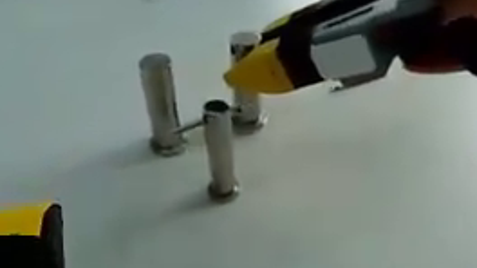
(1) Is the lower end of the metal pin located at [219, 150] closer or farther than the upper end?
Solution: Farther
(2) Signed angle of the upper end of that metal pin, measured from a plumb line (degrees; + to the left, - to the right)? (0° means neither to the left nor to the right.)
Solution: 1
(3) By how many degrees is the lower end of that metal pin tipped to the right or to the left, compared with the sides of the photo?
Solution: Right by 6°
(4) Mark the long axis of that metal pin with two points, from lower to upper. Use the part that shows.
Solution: [225, 200] and [214, 100]
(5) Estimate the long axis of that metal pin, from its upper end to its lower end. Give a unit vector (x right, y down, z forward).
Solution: (0.04, 0.75, 0.66)
